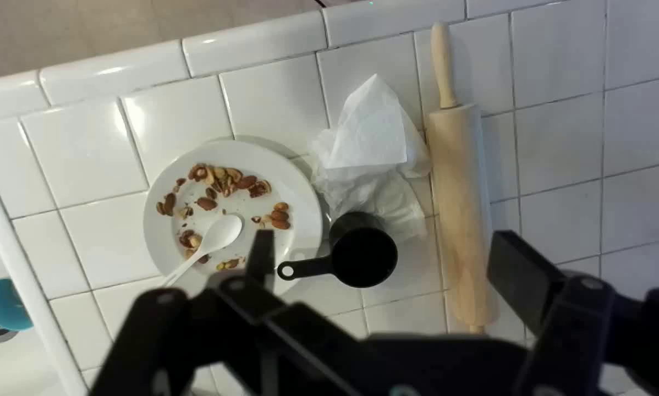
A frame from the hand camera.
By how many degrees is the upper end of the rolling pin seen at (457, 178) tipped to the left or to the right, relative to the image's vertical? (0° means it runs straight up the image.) left by 6°
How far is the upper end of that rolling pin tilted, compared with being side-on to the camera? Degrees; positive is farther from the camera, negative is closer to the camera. -18
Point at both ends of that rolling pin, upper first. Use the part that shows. (440, 22) and (475, 333)
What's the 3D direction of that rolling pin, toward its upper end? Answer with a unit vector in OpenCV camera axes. (-0.19, -0.94, -0.27)
